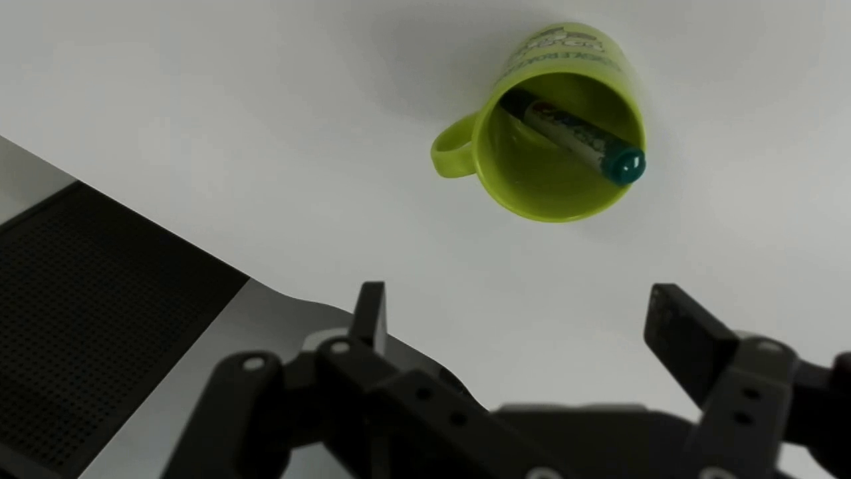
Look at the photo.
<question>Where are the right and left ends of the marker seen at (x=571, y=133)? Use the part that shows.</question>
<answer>(x=640, y=175) and (x=503, y=93)</answer>
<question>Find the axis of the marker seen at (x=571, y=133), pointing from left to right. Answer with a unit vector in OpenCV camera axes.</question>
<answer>x=0.34, y=0.52, z=-0.79</answer>
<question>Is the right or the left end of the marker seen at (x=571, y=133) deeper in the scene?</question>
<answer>Left.</answer>
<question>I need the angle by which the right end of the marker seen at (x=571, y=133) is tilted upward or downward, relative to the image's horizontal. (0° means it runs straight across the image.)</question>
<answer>31° down.</answer>
